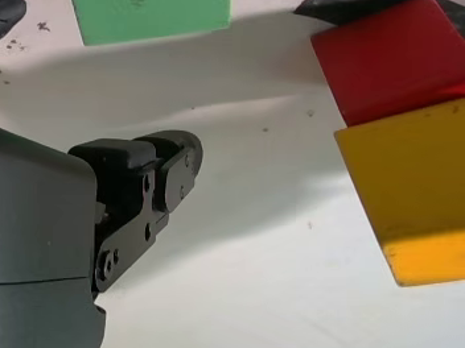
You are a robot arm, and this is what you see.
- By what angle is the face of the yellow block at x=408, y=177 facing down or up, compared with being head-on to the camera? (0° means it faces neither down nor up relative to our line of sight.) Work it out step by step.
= Normal (right, down, forward): [-0.35, -0.25, -0.90]
Result: 15° up.
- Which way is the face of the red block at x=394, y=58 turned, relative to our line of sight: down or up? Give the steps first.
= Normal (right, down, forward): [-0.41, -0.43, -0.80]
Result: Up.
